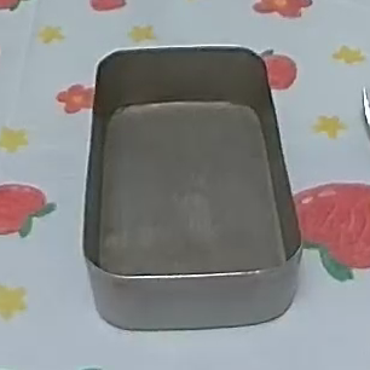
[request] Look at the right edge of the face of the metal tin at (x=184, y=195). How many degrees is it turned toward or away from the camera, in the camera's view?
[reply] 0°
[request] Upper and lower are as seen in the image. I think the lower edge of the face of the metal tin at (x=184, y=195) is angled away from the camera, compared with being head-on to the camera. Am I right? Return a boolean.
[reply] false
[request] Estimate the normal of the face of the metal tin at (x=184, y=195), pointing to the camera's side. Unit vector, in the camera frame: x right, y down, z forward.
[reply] x=0.00, y=-0.67, z=-0.74
